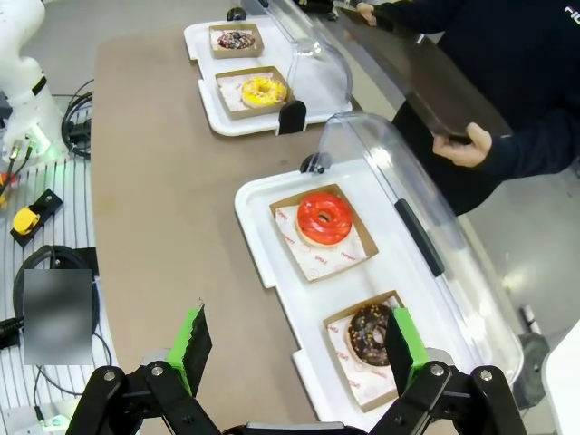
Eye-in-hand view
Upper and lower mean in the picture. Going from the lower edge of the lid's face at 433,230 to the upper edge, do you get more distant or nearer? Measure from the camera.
more distant

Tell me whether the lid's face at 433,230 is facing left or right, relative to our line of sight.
right

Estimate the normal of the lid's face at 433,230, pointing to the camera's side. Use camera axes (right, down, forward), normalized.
x=0.28, y=-0.52, z=-0.81

